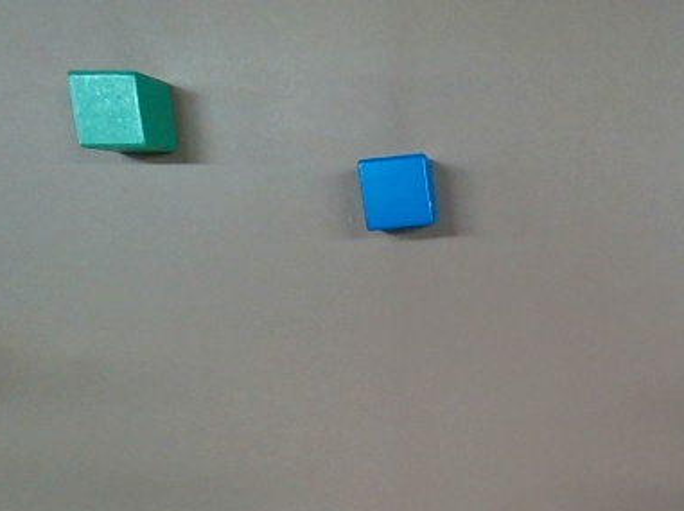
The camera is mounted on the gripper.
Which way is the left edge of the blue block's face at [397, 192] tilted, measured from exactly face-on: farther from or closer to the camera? farther
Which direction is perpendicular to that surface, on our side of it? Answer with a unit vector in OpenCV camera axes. (-0.23, 0.10, -0.97)
